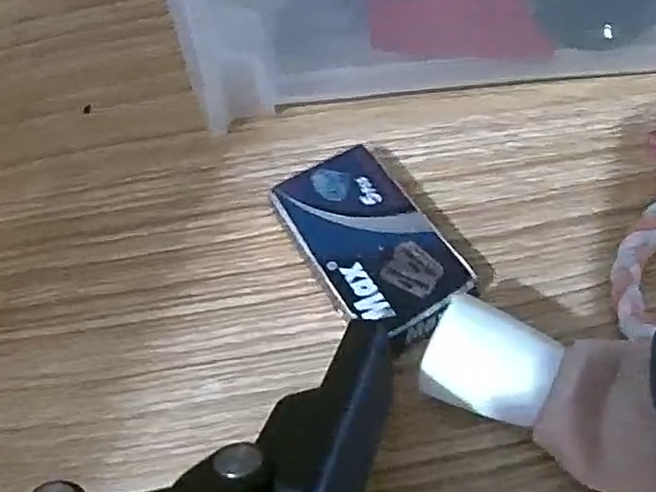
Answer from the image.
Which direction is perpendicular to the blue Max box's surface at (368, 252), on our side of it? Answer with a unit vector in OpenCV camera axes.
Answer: x=-0.12, y=-0.54, z=-0.83
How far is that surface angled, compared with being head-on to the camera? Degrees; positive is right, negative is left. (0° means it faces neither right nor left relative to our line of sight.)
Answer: -5
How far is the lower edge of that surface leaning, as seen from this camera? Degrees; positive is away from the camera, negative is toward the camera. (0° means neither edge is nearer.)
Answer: -32
